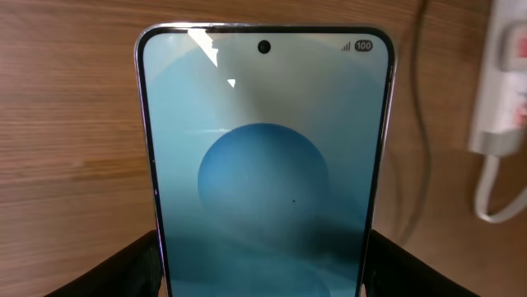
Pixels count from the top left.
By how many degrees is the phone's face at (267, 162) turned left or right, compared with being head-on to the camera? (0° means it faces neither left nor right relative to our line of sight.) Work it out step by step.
Normal (right, down, forward): x=-0.01, y=0.25, z=-0.97
Result: 0 deg.

